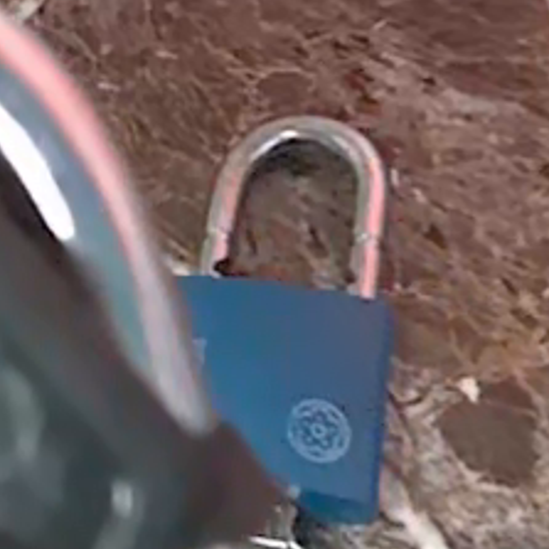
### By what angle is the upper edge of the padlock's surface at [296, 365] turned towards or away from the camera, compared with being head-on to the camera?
25° away from the camera.

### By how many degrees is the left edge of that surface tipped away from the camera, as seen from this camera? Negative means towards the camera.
-5

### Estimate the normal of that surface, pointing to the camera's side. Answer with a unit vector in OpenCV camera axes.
x=0.07, y=-0.46, z=-0.89

